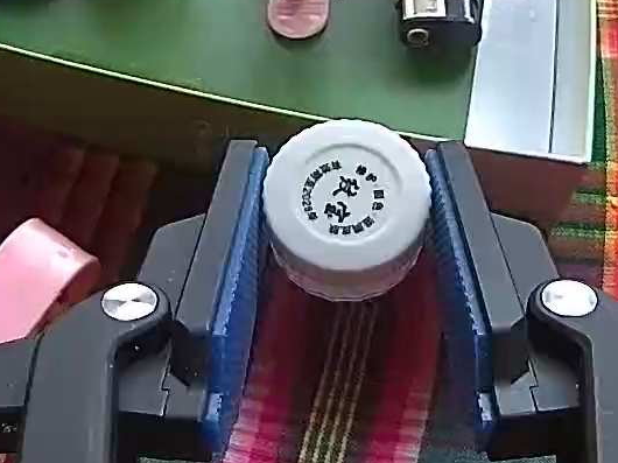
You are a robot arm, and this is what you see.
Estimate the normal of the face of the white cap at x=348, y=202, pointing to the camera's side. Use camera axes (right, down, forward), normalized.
x=-0.10, y=-0.30, z=-0.95
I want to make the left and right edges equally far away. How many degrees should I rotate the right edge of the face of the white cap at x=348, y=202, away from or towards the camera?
turn it 3 degrees away from the camera
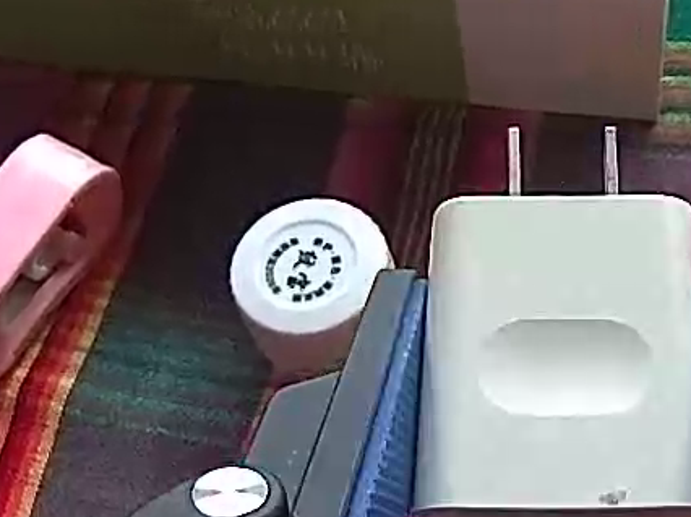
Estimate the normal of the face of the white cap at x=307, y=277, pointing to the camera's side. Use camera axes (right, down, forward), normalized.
x=-0.21, y=-0.53, z=-0.82
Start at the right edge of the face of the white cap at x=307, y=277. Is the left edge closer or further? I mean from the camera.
further
